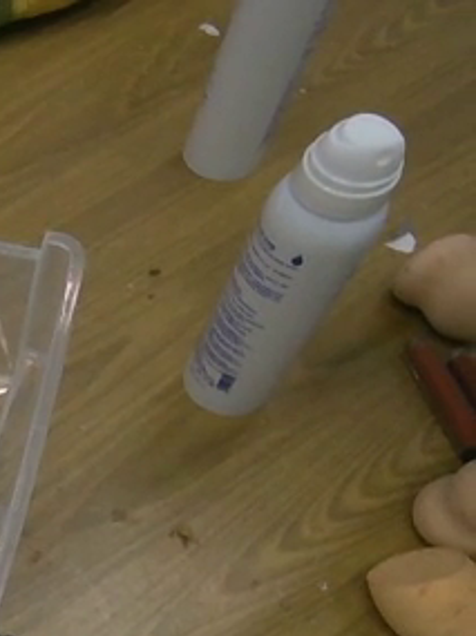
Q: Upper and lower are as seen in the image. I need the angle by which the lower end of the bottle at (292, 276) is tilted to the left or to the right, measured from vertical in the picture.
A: To the left by 32°.
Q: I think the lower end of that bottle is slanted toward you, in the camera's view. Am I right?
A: Nope.
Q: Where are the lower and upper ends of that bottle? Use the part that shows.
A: (209, 409) and (391, 120)
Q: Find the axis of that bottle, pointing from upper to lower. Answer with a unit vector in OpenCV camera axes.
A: [-0.32, 0.65, 0.69]
